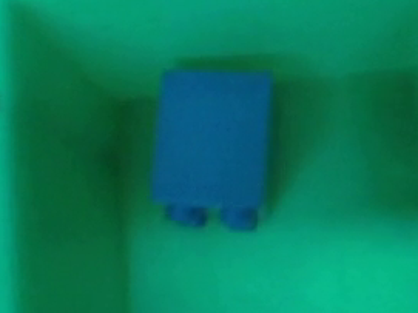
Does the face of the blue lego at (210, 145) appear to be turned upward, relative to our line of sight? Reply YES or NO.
YES

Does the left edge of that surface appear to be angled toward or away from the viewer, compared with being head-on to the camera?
Away.

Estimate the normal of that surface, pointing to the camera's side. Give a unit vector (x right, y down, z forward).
x=-0.15, y=-0.19, z=-0.97

